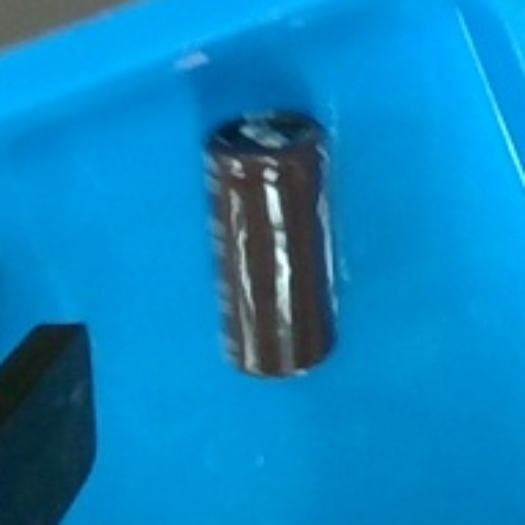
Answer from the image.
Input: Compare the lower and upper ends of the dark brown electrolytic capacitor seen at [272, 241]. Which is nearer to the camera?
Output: upper
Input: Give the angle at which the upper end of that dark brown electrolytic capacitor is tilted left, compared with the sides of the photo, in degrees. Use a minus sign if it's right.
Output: 6
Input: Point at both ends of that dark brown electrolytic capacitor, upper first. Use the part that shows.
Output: [260, 114] and [285, 375]
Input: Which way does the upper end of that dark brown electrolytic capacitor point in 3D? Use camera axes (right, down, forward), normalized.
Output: x=-0.11, y=-0.90, z=-0.42
